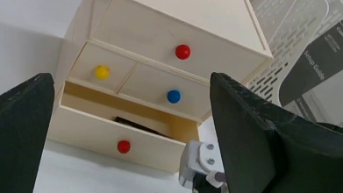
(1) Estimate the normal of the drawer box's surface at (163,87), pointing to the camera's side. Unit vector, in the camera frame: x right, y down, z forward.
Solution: [0.08, 0.78, -0.62]
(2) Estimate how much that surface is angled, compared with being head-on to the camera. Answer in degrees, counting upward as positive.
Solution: -50
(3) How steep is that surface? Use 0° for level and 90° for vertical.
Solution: 90 degrees.
